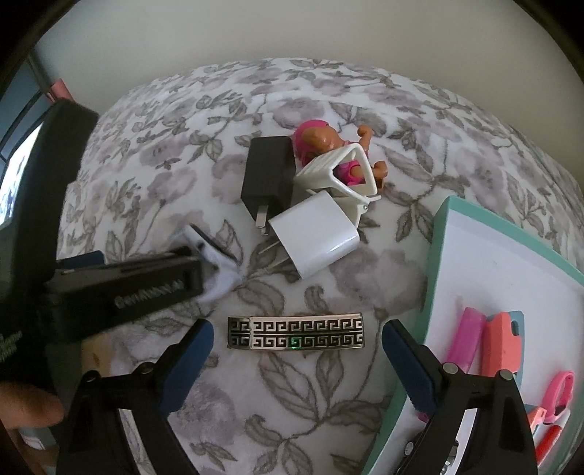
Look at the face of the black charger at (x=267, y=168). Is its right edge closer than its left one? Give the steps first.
Normal (right, down, forward): [-0.11, -0.33, -0.94]
Result: Yes
